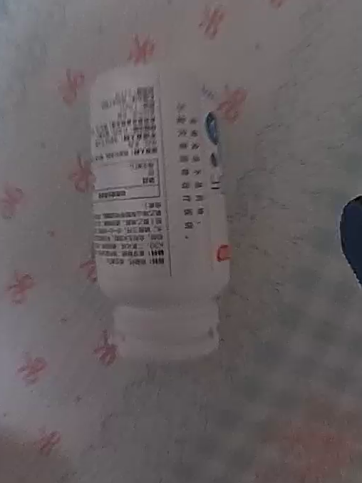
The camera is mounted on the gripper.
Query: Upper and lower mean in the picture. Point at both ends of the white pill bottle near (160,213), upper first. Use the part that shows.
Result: (145,64) and (176,360)
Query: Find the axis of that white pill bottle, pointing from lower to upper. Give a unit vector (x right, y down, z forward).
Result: x=-0.11, y=-0.99, z=-0.08
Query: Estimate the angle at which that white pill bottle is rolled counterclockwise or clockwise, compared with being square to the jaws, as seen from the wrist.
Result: counterclockwise by 7°
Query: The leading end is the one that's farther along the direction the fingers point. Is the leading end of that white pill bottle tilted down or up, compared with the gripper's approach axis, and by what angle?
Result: up by 58°
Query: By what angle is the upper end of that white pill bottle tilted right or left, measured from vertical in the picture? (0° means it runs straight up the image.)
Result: left by 6°
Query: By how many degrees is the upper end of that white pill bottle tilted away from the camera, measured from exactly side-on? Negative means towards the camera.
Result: -1
